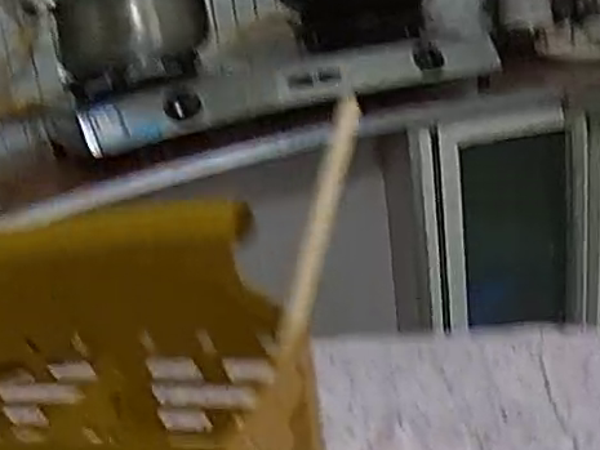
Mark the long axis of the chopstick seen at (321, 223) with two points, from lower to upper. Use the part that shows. (287, 353) and (355, 95)
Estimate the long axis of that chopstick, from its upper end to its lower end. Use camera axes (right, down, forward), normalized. [-0.24, 0.96, -0.14]
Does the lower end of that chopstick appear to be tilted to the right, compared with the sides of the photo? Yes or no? no
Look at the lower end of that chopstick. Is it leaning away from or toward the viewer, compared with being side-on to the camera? toward
